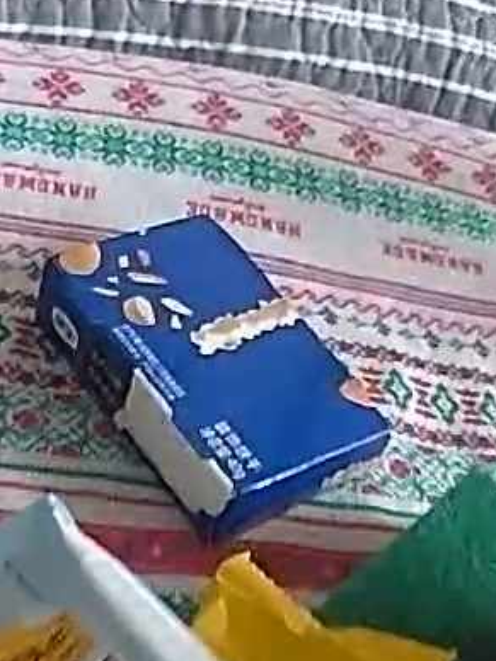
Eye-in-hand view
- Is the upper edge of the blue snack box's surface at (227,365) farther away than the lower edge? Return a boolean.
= true
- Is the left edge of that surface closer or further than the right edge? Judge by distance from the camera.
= closer
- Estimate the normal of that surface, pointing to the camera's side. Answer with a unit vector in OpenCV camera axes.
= x=0.31, y=-0.68, z=-0.66
